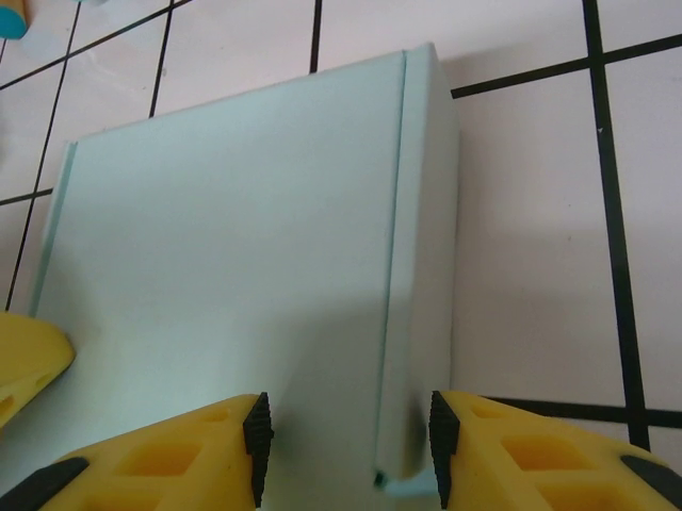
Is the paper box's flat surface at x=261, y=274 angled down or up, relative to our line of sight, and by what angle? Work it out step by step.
Normal (right, down, forward): x=-0.46, y=-0.26, z=-0.85
Result: Up by 16 deg.

